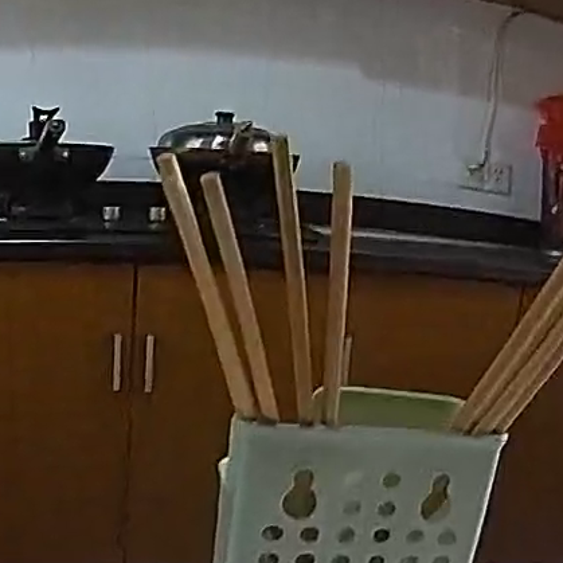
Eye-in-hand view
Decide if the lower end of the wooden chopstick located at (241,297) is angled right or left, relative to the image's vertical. Right
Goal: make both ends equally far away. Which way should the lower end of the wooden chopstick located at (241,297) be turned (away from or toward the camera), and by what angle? Turn it toward the camera by 32 degrees
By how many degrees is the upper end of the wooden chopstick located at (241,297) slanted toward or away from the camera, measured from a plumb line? Toward by 25 degrees
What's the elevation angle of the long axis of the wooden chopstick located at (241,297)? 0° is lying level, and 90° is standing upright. 61 degrees
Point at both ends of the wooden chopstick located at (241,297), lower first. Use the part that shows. (270,422) and (209,173)
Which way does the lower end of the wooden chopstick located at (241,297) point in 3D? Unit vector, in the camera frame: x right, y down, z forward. (0.17, 0.85, 0.51)
